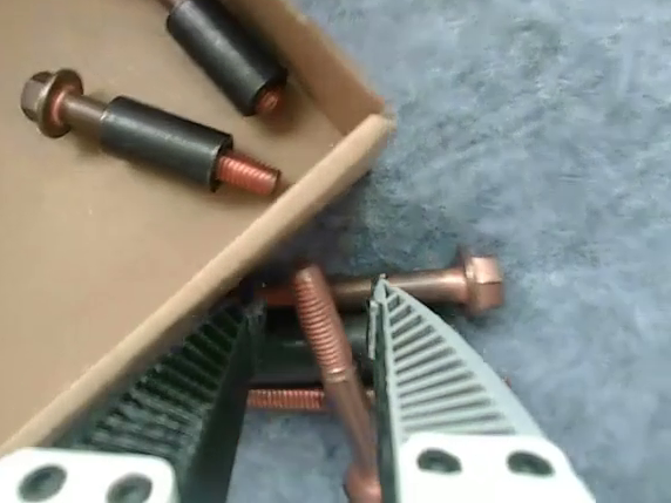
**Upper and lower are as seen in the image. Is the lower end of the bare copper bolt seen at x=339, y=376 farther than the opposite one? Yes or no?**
Yes.

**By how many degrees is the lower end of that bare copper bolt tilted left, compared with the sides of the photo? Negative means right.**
-18

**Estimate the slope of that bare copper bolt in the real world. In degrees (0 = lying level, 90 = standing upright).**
19 deg.

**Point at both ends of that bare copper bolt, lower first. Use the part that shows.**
x=381, y=501 and x=303, y=267

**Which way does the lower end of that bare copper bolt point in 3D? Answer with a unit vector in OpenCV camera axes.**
(0.28, 0.91, 0.32)

